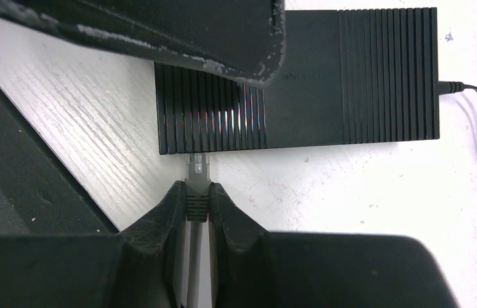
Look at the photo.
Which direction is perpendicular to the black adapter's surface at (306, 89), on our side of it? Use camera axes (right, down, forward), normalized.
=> x=0.17, y=0.05, z=-0.98
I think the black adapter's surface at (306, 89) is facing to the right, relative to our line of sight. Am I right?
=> yep
